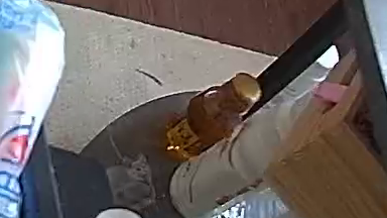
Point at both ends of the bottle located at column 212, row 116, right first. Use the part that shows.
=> column 256, row 79 and column 167, row 153
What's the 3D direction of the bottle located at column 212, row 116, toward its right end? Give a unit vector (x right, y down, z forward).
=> (0.62, -0.52, -0.59)
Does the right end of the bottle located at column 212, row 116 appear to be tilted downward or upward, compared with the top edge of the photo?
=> Upward
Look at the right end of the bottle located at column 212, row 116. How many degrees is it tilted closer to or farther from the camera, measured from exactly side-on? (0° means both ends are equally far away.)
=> 36° closer to the camera
